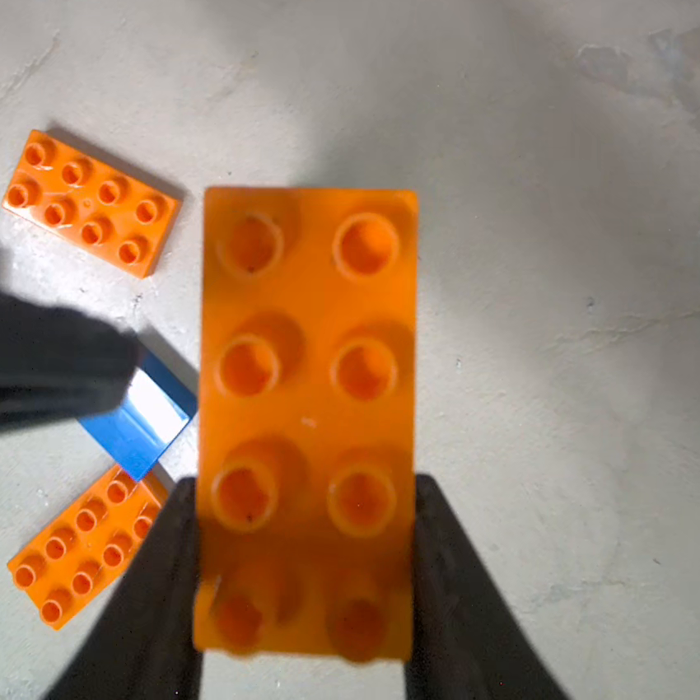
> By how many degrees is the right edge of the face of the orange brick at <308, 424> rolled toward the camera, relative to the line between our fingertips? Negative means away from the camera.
2
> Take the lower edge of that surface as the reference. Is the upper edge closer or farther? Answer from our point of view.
Closer.
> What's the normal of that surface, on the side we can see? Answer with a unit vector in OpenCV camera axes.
x=0.05, y=0.12, z=-0.99
